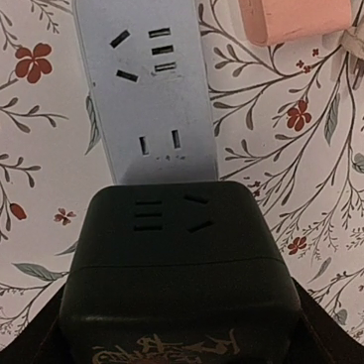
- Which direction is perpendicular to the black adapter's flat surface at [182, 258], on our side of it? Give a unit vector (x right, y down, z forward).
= [-0.04, -0.85, -0.52]
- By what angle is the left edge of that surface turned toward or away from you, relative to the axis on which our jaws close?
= away from me by 1 degree
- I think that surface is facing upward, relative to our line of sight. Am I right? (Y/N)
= Y
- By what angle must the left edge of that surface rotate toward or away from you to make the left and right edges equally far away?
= turn it toward me by 3 degrees
